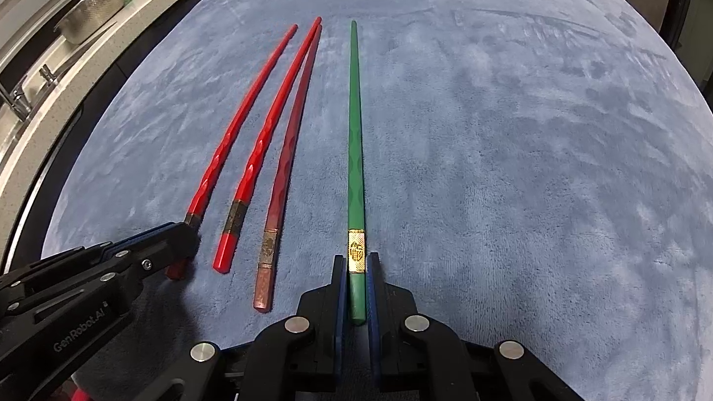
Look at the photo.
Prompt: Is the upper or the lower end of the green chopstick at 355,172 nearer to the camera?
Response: the lower end

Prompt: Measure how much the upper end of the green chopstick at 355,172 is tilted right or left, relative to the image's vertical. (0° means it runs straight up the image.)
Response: left by 1 deg

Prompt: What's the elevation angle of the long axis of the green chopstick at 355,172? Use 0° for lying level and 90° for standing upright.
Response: 2 deg

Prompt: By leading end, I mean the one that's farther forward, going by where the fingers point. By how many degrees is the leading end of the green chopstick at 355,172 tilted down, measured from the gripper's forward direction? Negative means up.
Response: -41

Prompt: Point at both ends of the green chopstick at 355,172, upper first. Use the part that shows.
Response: 353,20 and 358,325

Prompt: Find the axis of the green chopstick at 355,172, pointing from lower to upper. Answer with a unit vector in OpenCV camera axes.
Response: [-0.01, -0.85, 0.53]

